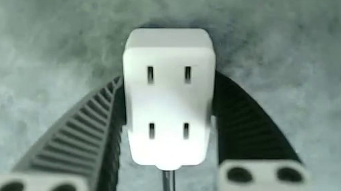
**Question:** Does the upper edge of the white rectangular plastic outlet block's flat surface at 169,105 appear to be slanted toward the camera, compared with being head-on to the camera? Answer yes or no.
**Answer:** yes

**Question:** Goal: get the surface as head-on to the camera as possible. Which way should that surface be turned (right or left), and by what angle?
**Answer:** turn it right by 1 degree

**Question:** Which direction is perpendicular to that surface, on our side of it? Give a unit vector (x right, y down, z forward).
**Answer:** (-0.01, 0.58, -0.81)

